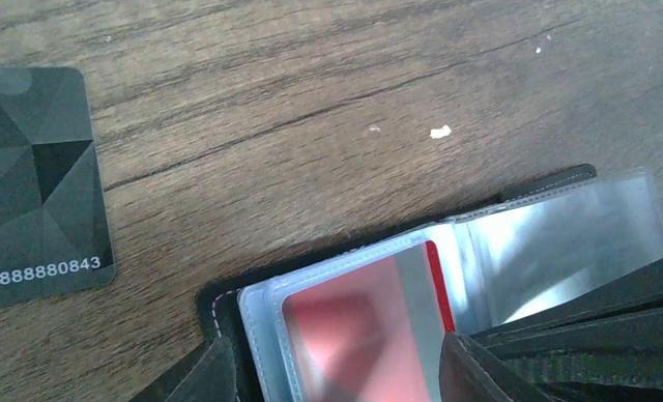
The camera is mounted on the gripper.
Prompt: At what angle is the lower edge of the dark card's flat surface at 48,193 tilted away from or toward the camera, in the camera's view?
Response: 7° toward the camera

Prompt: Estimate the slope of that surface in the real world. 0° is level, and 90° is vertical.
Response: 0°

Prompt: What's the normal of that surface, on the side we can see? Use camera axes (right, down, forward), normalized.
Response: x=0.36, y=-0.10, z=-0.93

